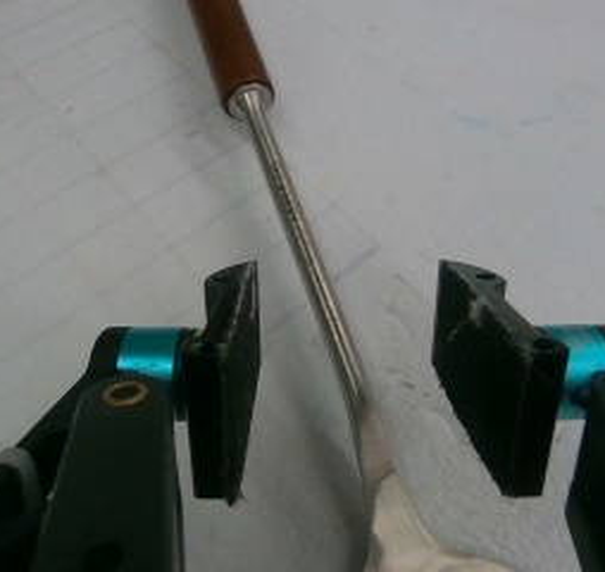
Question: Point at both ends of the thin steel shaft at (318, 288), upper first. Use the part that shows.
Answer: (246, 88) and (392, 492)

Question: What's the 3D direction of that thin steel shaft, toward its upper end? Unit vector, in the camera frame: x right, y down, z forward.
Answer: x=-0.32, y=-0.91, z=0.27

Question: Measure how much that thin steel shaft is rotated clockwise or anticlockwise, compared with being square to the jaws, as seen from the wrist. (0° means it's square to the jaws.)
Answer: anticlockwise by 22°

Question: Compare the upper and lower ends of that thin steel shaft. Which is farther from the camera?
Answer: upper

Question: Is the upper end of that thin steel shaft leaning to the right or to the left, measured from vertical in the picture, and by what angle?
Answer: left by 20°

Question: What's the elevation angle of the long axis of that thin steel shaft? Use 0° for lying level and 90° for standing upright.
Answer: 10°

